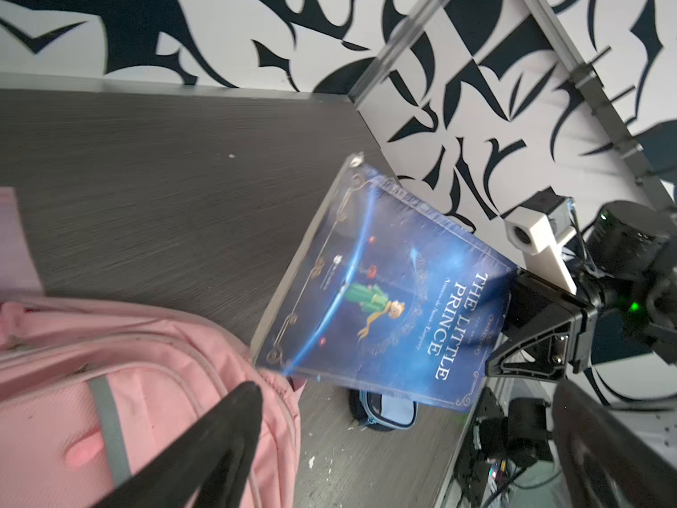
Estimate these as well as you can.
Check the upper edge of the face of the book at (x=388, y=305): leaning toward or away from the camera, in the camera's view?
toward
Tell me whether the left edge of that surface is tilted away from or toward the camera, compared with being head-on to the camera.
toward
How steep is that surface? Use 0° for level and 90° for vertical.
41°
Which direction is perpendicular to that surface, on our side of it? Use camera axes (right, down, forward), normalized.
x=0.30, y=0.21, z=-0.93
